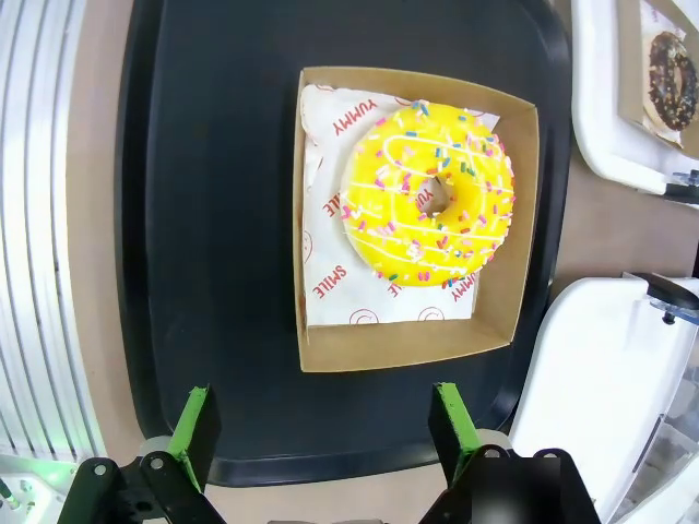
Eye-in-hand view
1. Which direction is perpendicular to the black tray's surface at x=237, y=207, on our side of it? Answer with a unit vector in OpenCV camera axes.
x=0.25, y=0.23, z=-0.94
